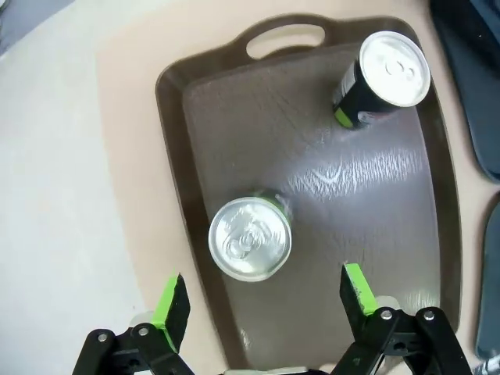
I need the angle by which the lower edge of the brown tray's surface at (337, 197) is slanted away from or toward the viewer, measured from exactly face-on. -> away by 6°
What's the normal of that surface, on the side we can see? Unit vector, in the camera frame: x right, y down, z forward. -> (-0.12, 0.07, -0.99)
